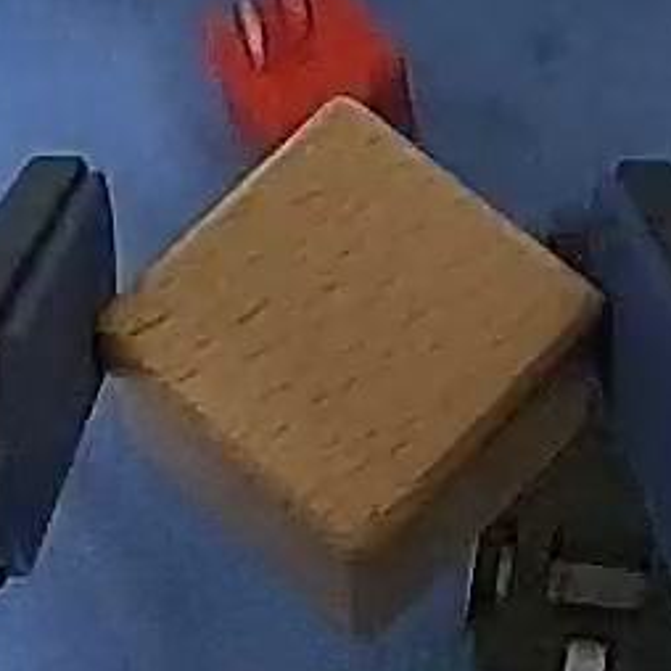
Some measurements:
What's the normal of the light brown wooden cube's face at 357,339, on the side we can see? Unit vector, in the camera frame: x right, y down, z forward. (-0.05, -0.44, -0.90)
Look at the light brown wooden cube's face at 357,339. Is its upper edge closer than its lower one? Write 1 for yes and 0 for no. 0
